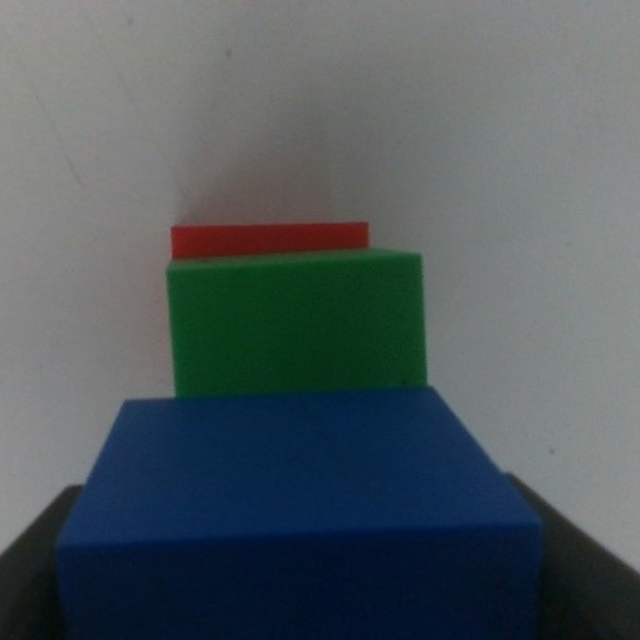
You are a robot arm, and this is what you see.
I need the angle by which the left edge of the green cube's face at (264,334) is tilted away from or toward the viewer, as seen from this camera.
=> 7 degrees toward
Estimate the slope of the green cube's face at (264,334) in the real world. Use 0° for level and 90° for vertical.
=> 4 degrees
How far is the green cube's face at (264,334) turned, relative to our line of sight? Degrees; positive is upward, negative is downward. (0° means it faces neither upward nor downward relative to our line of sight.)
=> -10
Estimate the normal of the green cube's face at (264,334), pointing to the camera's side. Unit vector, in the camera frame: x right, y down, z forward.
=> [0.19, 0.16, -0.97]
